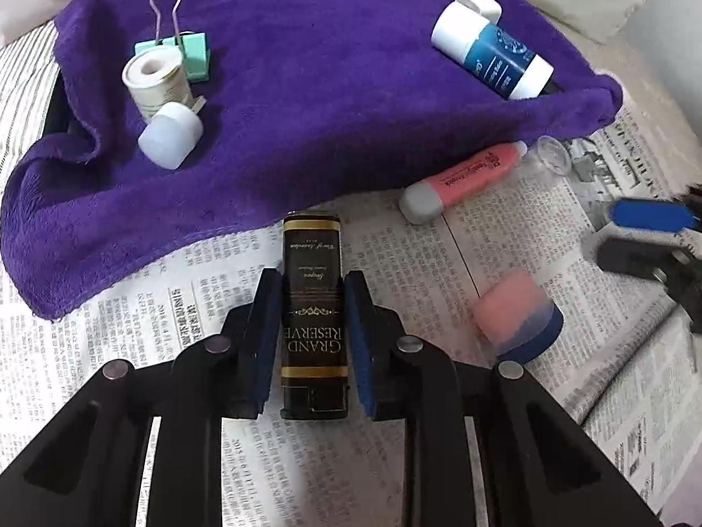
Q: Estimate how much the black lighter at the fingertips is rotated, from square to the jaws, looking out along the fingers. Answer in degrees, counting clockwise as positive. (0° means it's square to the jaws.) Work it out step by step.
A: Ends: upper x=313, y=212; lower x=315, y=420
Axis, lower to upper (right, down, forward): [-0.05, -0.96, 0.29]
Fingers: [-0.12, -0.45, 0.88]
Result: 0
